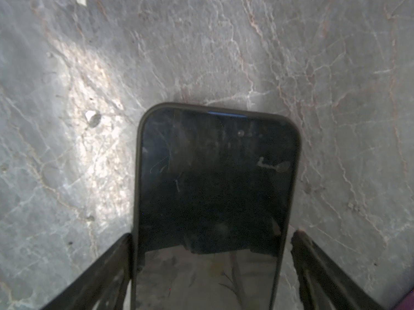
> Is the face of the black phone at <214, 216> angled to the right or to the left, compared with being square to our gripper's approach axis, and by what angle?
6 degrees right.
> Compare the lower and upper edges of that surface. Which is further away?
Lower.
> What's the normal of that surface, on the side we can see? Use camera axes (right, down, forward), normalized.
[0.07, 0.24, -0.97]
